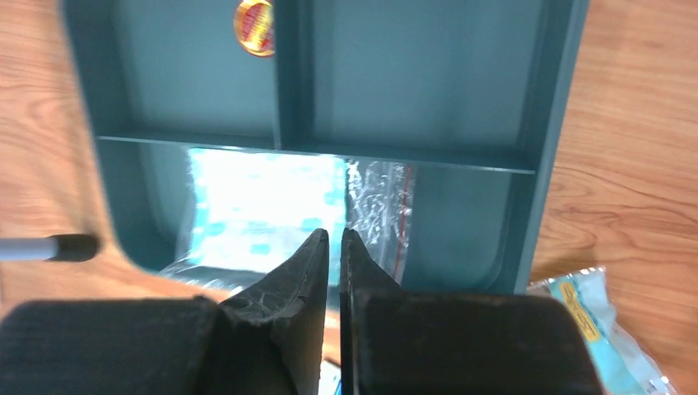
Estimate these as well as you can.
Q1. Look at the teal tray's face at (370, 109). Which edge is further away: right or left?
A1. left

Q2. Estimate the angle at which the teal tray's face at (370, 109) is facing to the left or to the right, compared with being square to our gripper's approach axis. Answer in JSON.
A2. {"direction": "left", "degrees": 18}

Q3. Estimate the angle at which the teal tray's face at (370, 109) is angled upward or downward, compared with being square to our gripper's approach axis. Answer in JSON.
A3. {"direction": "up", "degrees": 31}

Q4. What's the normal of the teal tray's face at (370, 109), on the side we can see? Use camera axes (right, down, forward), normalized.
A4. (-0.27, 0.33, -0.90)

